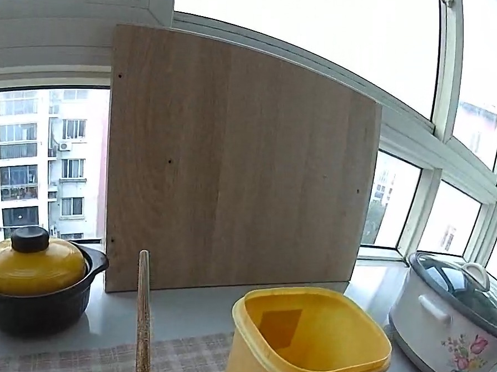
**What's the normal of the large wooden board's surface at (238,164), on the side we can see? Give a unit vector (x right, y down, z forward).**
(0.52, 0.16, -0.84)

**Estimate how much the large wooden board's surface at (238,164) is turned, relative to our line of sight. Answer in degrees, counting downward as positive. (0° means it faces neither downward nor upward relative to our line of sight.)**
7

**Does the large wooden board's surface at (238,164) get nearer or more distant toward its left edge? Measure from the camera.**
Nearer

